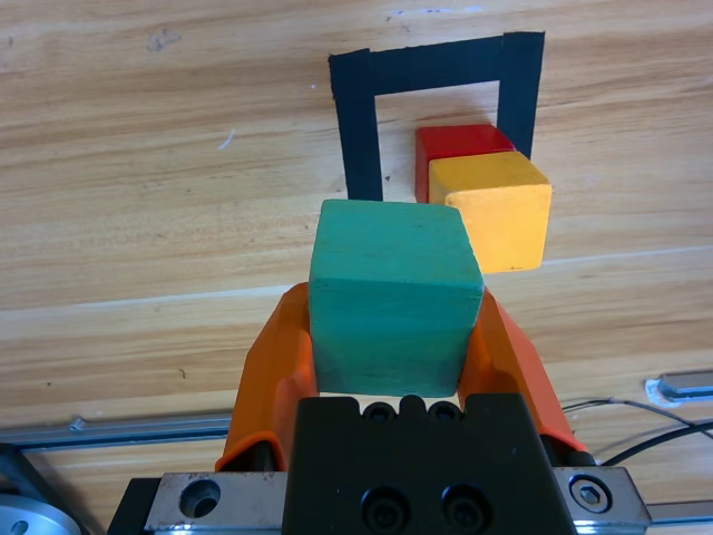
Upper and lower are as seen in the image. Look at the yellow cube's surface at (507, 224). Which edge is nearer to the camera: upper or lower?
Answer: The upper edge
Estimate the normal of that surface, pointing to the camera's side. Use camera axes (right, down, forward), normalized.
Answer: x=0.01, y=0.53, z=-0.85
